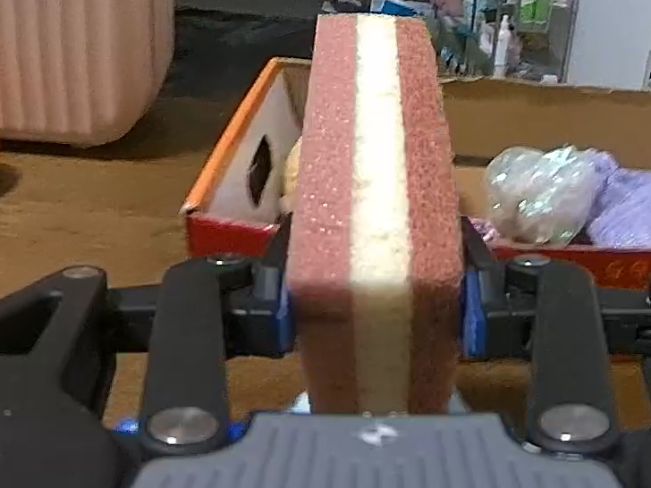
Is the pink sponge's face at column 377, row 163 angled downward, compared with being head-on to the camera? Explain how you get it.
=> Normal (right, down, forward): x=-0.05, y=-0.67, z=-0.74
Result: no
